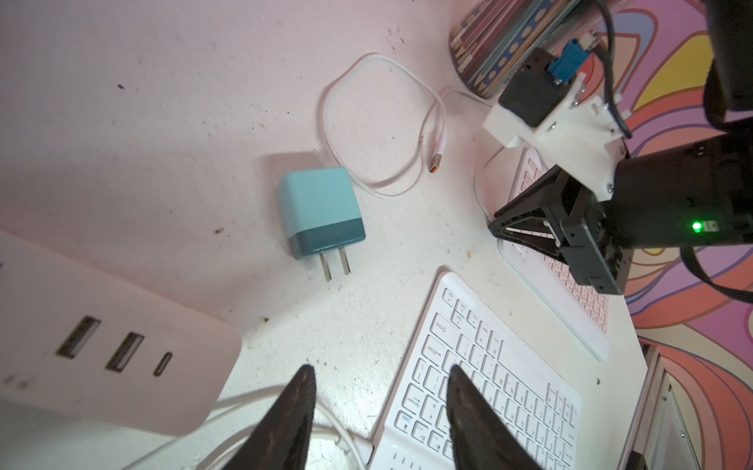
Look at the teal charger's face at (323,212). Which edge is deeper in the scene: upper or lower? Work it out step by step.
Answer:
Normal (right, down, forward): (0.47, -0.19, -0.86)
Result: upper
